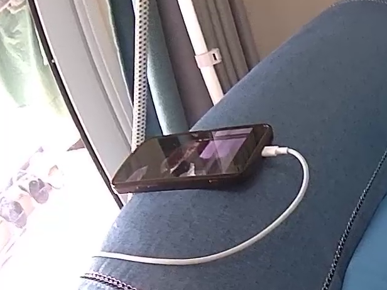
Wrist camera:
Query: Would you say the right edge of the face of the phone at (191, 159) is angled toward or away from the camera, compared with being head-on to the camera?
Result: toward the camera
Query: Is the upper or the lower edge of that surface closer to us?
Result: the lower edge
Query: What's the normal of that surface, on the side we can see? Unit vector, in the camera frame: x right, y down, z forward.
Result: (-0.37, -0.81, -0.45)
